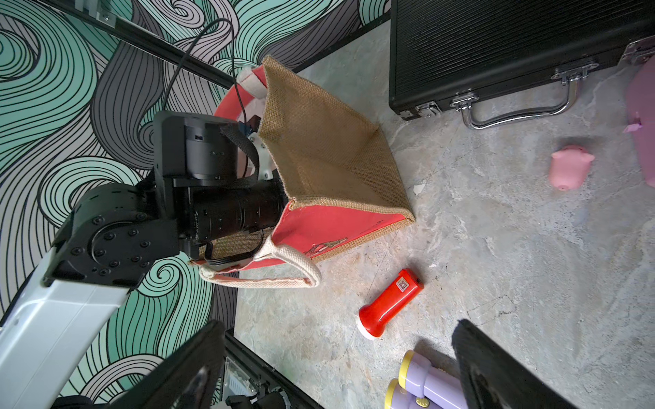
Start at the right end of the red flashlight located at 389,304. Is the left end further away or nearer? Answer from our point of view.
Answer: further away
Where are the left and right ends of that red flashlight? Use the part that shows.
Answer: 360,332 and 417,276
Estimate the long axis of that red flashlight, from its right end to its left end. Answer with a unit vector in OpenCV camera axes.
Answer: x=-0.61, y=0.74, z=0.29
